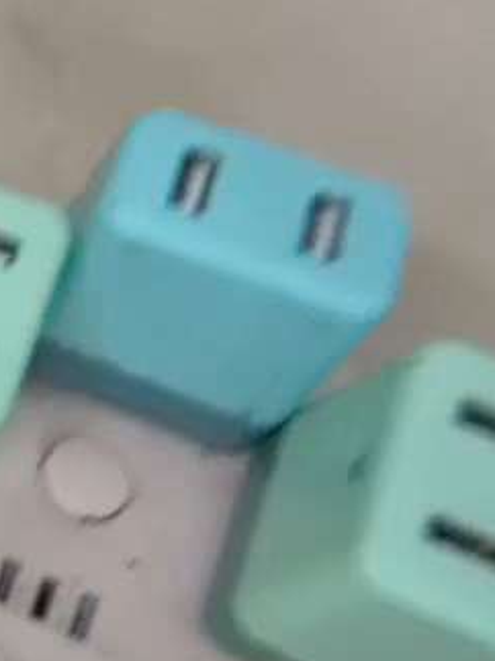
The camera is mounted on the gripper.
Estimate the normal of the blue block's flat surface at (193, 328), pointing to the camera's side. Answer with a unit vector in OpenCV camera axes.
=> x=-0.15, y=0.76, z=-0.63
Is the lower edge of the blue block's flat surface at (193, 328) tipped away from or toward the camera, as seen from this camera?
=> away
